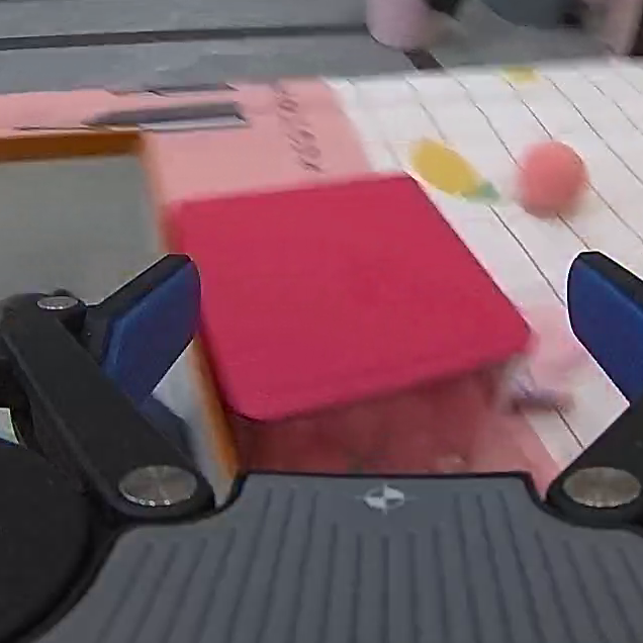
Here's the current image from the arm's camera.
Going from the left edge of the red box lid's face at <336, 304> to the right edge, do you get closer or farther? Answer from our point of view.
farther
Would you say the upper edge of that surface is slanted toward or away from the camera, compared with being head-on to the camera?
away from the camera
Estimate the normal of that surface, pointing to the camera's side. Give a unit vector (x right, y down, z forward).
[0.11, -0.68, -0.73]
